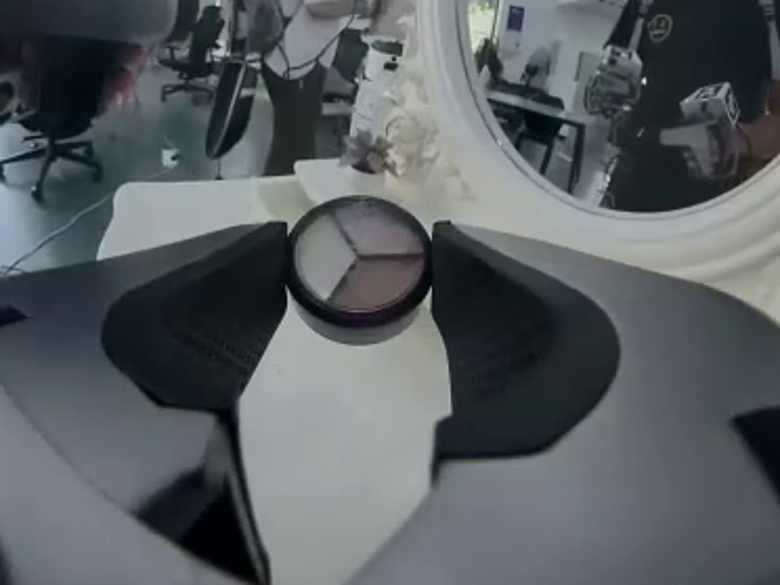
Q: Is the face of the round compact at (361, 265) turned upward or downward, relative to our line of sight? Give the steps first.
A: Normal (right, down, forward): [0.11, -0.30, -0.95]
Result: Upward
